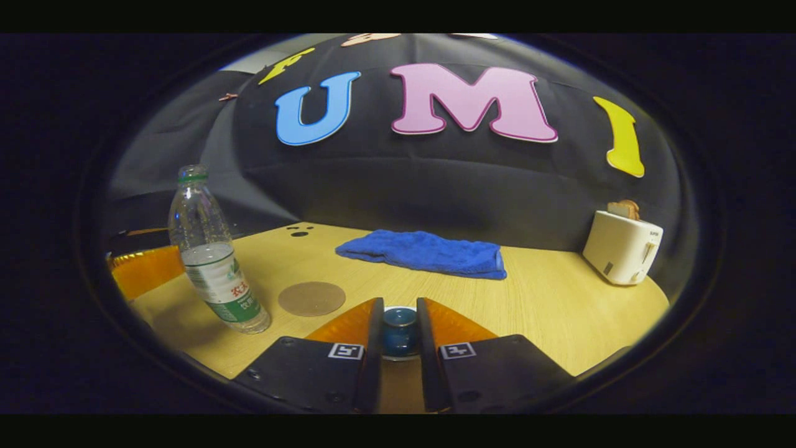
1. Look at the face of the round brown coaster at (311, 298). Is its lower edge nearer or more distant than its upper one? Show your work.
Normal (right, down, forward): (0.02, -0.97, -0.25)
Result: nearer
